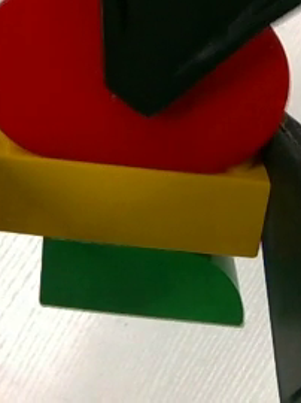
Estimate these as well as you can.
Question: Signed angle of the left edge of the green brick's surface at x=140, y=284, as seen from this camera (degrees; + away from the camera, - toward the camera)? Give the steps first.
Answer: Normal (right, down, forward): (-0.04, 0.25, -0.97)
Result: 3

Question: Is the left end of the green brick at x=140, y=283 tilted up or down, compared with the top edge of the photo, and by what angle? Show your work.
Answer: Ends: left x=38, y=272; right x=243, y=294
Result: Up by 6 degrees.

